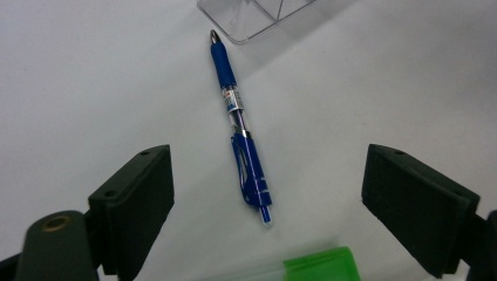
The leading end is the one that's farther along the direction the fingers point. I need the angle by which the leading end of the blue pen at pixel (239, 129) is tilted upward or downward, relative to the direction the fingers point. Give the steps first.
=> Ends: upper (214, 30); lower (264, 225)
Axis, lower to upper (right, down, forward): x=-0.24, y=-0.92, z=0.32
Fingers: x=0.00, y=-0.30, z=0.95
Result: Upward by 54 degrees.
